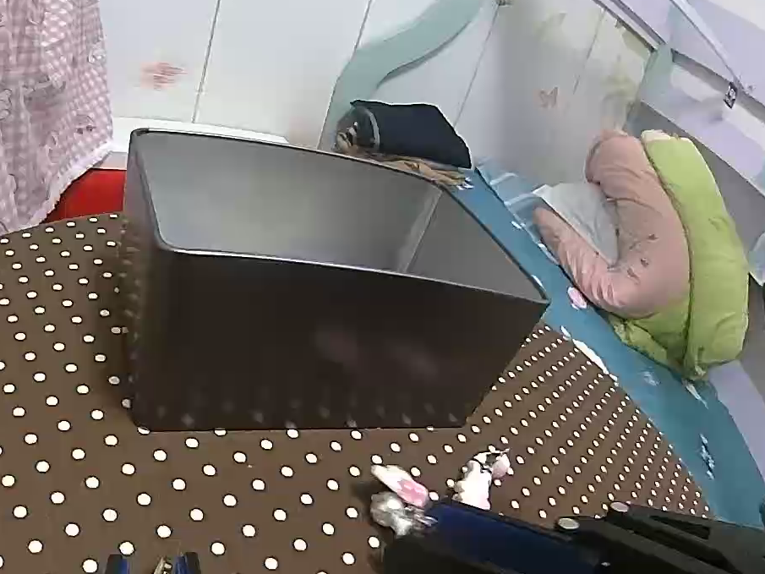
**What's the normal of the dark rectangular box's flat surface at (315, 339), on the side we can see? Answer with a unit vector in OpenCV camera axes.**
x=0.39, y=0.60, z=-0.70

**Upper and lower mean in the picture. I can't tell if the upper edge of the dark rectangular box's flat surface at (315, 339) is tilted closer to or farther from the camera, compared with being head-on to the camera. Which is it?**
Closer.

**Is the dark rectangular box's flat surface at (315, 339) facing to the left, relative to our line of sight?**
No.

